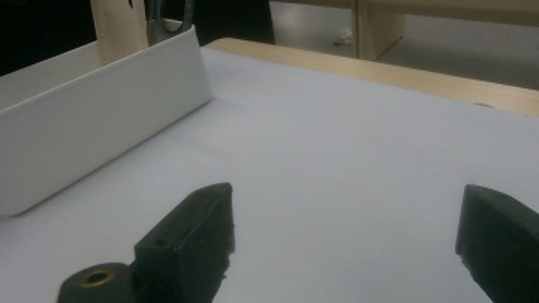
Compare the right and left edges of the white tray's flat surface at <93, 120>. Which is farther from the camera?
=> the right edge
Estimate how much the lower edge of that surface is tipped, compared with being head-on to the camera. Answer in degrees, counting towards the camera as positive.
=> -17
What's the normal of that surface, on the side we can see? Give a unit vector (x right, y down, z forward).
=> x=0.70, y=0.33, z=-0.63
